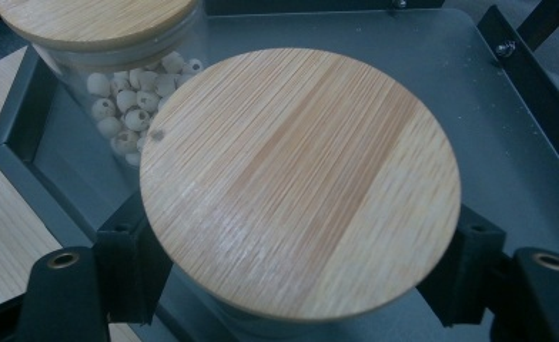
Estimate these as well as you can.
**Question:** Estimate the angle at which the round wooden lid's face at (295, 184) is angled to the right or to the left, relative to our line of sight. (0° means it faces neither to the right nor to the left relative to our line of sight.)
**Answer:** 6 deg right

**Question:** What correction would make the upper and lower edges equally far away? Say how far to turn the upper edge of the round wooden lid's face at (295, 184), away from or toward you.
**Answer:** Turn it 30 deg toward me

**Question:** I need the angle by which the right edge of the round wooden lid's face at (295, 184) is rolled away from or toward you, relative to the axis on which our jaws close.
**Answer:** 2 deg toward

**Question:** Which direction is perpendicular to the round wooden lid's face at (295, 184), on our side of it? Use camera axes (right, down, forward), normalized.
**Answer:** x=0.04, y=-0.53, z=-0.85

